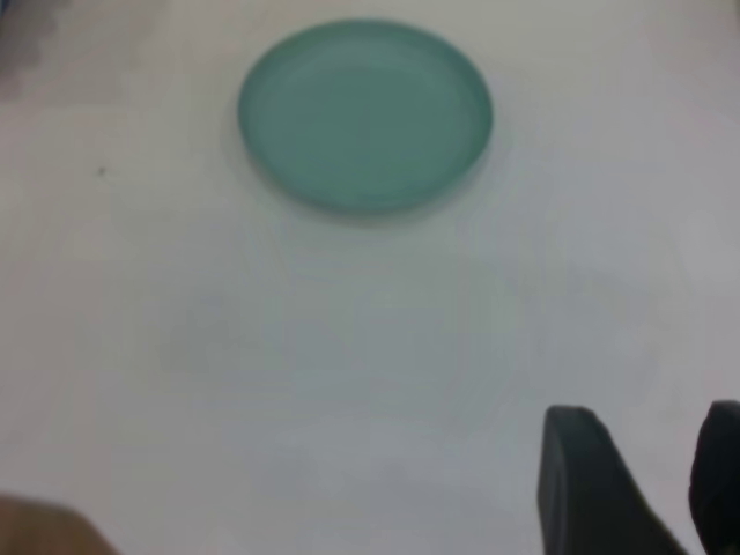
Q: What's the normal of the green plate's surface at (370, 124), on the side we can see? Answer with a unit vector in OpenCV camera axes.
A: (0.03, -0.49, -0.87)
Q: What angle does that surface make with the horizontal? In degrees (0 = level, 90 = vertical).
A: 1 deg.
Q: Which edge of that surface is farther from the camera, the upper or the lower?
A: Upper.
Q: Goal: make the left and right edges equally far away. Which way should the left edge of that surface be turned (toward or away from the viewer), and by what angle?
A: Turn it 2 deg away from the viewer.
